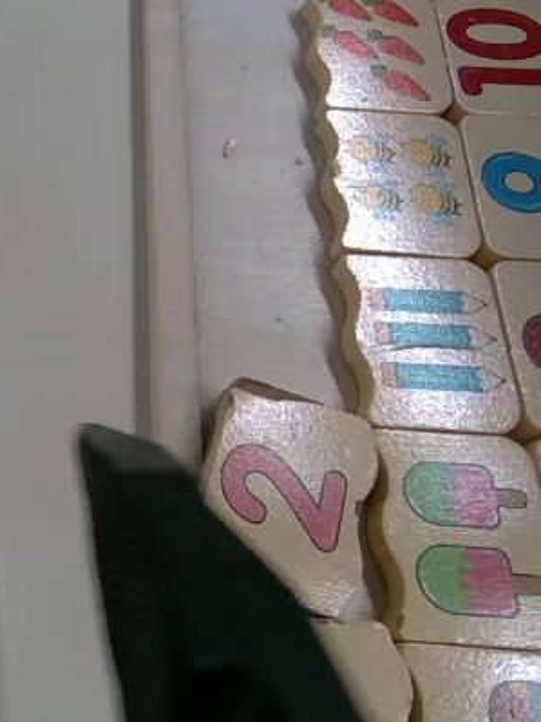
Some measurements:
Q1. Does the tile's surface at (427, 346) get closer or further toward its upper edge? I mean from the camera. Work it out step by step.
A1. Normal (right, down, forward): [0.33, -0.42, -0.85]
Result: Further.

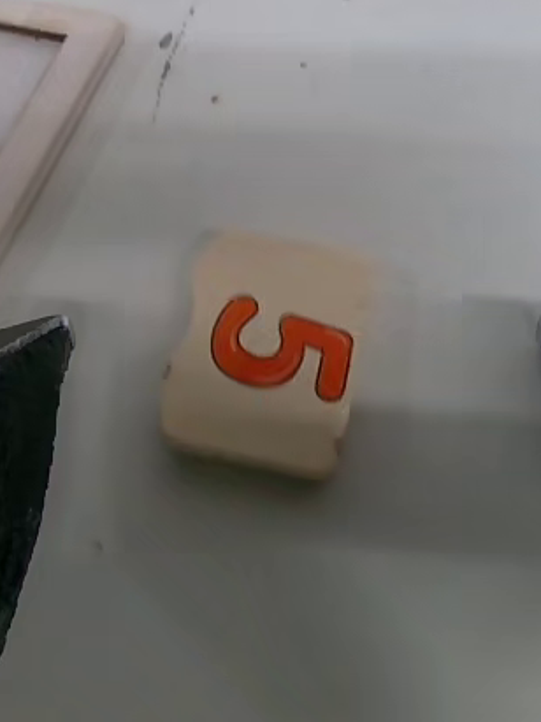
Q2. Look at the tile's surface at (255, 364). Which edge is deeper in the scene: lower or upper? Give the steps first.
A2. Normal (right, down, forward): [0.00, -0.42, -0.91]
Result: Upper.

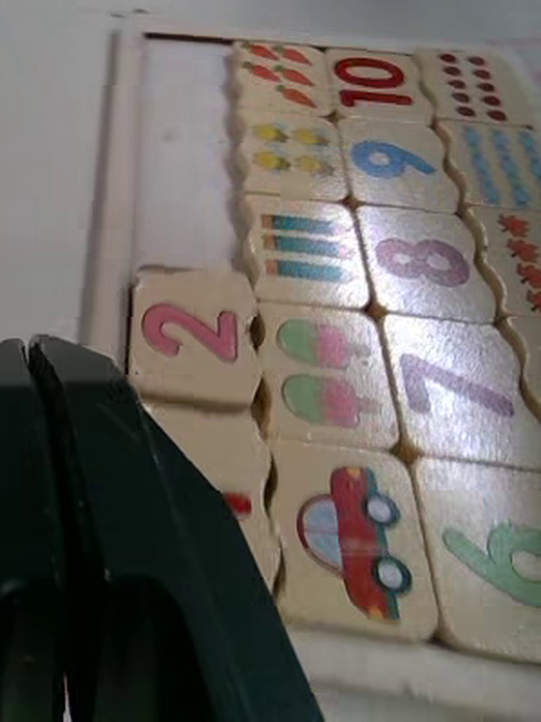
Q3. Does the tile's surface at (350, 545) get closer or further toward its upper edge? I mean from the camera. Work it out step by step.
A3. Normal (right, down, forward): [0.28, -0.54, -0.79]
Result: Further.

